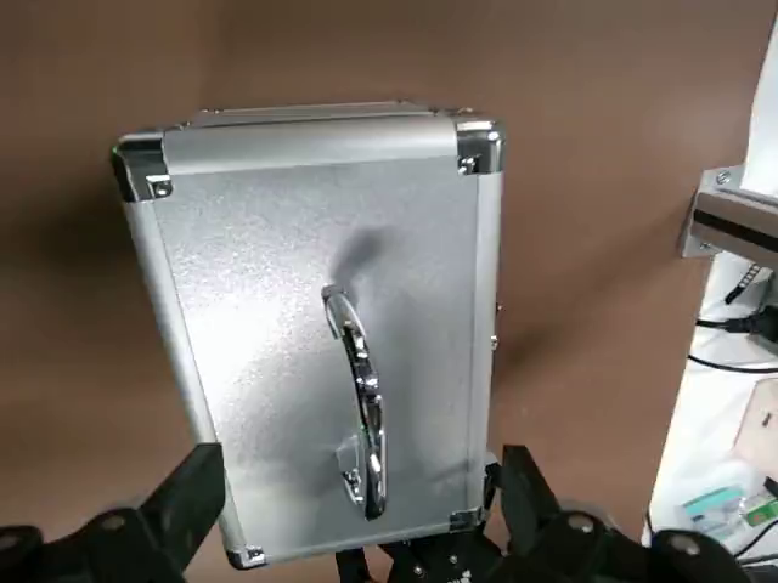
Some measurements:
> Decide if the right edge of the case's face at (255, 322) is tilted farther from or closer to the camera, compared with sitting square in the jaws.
Farther from the camera
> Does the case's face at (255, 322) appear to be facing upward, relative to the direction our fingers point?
No
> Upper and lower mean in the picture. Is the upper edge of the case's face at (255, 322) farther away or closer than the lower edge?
Closer
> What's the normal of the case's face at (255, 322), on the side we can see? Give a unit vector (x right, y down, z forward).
(0.17, 0.39, -0.90)
